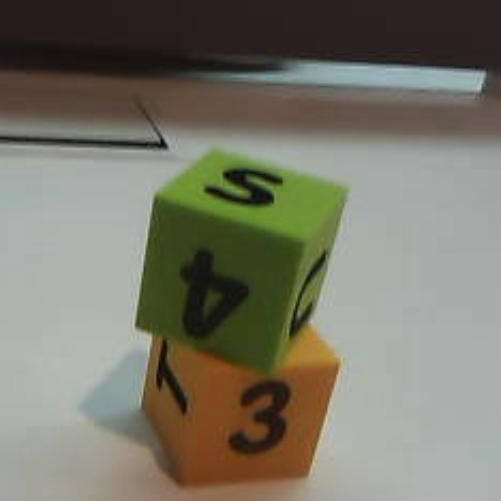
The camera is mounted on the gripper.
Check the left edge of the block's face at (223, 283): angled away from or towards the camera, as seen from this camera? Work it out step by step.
Normal (right, down, forward): x=-0.31, y=0.36, z=-0.88
Result: away

